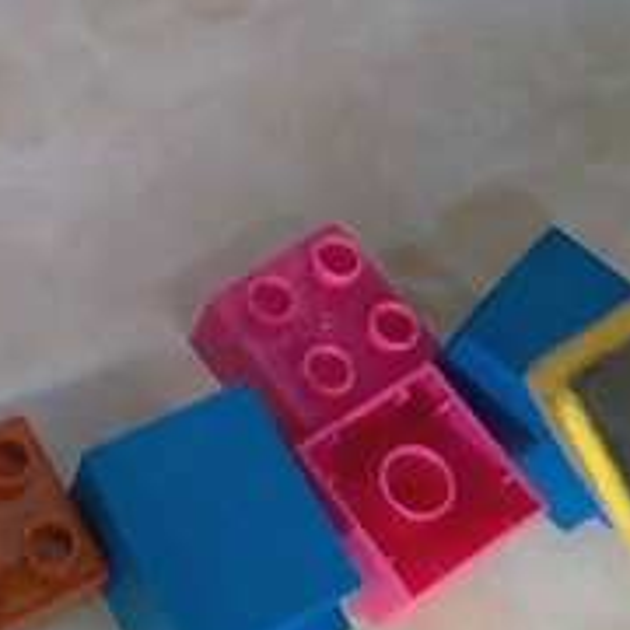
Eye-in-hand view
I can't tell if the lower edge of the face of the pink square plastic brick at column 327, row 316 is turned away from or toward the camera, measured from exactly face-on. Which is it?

Toward

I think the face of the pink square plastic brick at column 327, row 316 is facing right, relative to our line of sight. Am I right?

Yes

